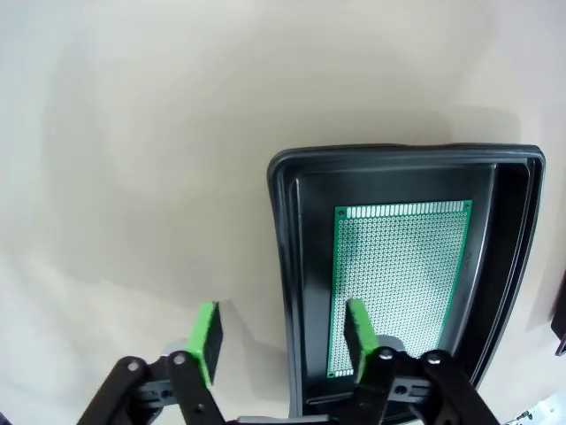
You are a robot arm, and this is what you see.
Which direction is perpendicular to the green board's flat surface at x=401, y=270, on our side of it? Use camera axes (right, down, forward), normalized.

(0.07, 0.34, -0.94)

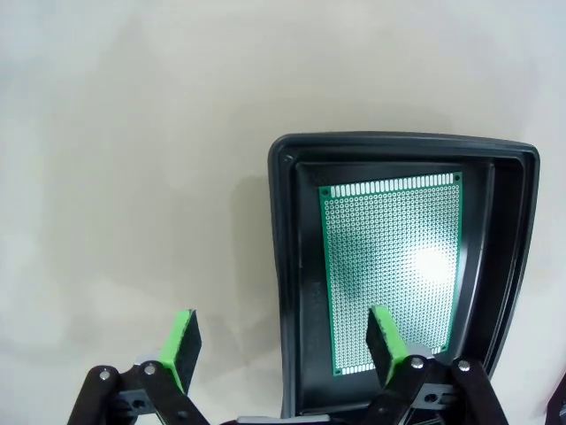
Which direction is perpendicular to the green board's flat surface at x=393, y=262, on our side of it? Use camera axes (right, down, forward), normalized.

(0.04, 0.24, -0.97)

